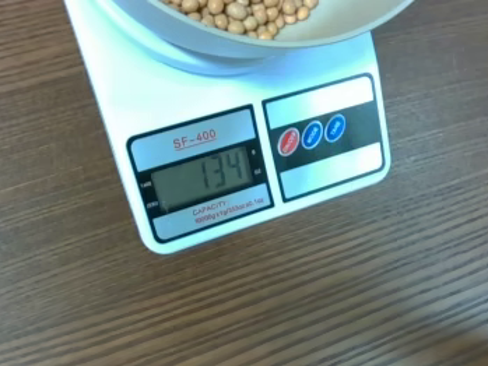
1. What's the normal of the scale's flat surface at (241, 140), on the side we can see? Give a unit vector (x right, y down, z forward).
[0.35, 0.07, -0.94]
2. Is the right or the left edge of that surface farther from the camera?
right
